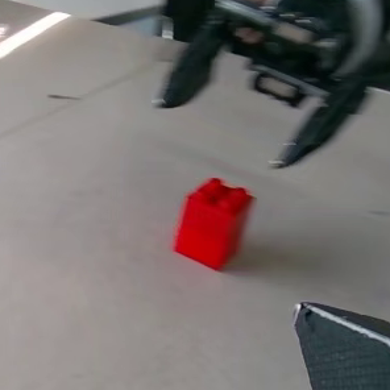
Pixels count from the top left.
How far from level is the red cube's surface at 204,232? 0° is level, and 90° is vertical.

89°

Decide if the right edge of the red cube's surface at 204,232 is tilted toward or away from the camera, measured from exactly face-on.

toward

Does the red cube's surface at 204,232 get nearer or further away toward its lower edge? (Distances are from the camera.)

further away

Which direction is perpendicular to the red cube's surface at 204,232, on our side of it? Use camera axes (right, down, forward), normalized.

(-0.46, 0.32, -0.83)

